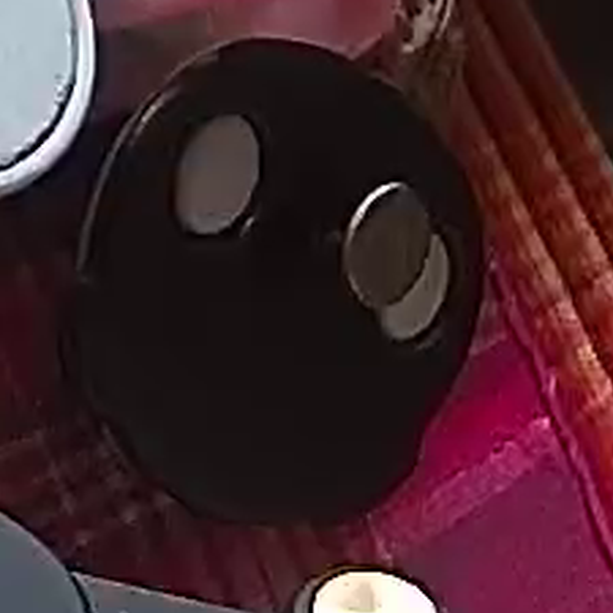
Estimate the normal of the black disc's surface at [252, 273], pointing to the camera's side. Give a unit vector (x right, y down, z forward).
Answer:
(0.59, 0.07, -0.80)
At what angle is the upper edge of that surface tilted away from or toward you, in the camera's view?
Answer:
4 degrees toward
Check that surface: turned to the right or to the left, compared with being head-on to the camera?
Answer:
right
